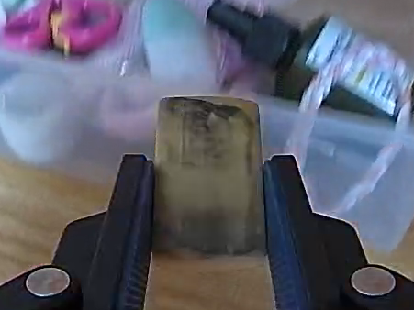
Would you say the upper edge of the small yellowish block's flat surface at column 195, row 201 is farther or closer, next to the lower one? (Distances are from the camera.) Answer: Farther
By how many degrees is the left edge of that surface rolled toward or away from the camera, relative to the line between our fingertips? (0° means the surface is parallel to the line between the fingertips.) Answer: Toward by 4°
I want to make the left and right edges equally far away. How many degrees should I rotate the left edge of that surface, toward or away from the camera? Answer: Turn it away from the camera by 4°
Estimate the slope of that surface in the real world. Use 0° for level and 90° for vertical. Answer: 20°
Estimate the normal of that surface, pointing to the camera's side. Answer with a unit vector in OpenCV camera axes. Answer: x=0.08, y=-0.35, z=-0.93
